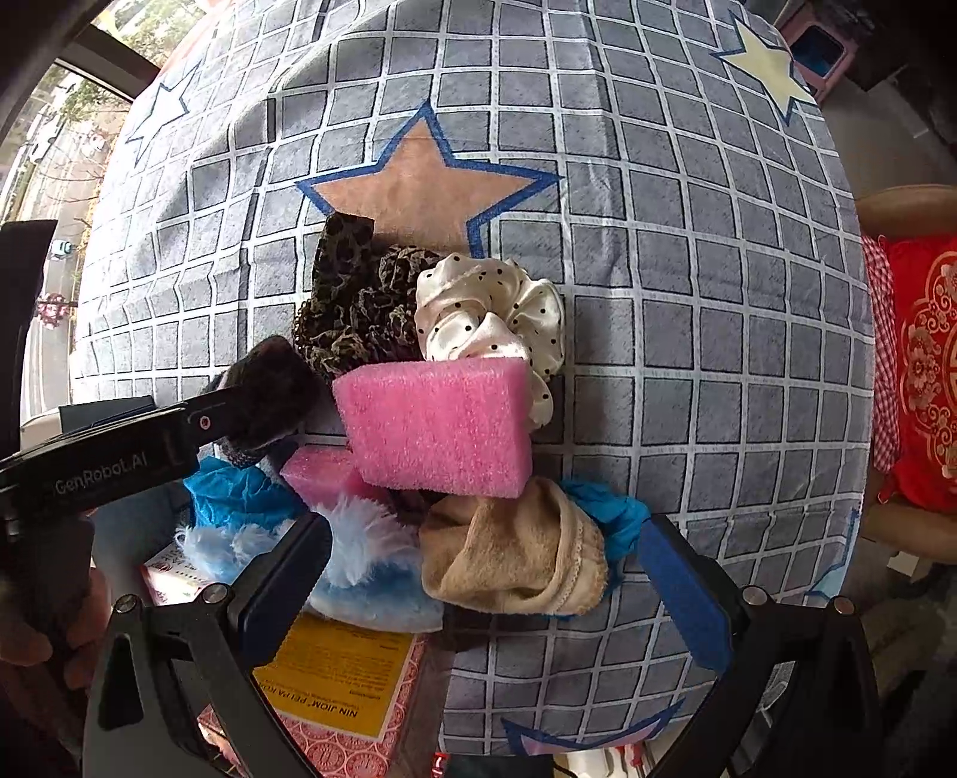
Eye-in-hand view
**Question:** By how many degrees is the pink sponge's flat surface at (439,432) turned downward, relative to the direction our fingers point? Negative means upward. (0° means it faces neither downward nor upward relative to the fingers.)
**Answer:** 4

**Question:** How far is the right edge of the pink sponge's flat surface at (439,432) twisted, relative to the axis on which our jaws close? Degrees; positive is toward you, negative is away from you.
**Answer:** 16

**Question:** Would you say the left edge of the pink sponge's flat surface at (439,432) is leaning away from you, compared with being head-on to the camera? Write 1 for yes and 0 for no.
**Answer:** 1

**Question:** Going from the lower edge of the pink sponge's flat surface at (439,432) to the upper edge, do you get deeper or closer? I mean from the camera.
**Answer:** Closer

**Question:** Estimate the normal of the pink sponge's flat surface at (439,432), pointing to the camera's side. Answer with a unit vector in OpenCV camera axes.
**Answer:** [-0.29, 0.27, -0.92]

